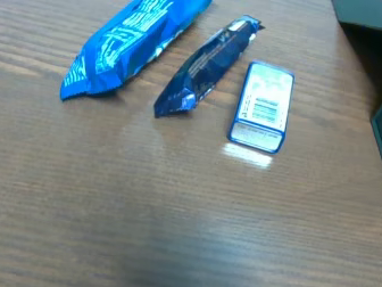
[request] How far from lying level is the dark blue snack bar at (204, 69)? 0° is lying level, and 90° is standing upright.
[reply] 2 degrees
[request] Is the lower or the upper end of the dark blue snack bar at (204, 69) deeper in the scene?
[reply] upper
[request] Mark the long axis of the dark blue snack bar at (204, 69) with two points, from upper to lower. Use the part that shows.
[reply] (254, 16) and (158, 119)
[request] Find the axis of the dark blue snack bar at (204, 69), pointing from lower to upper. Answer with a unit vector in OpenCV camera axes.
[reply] [0.49, -0.60, 0.63]
